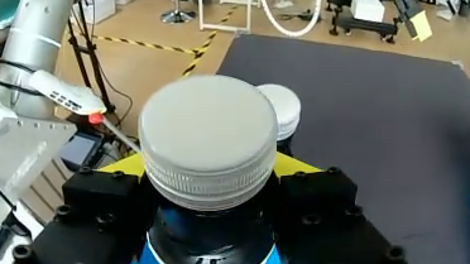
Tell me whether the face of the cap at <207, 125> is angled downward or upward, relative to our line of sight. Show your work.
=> Normal (right, down, forward): [0.04, -0.52, -0.85]
Result: up
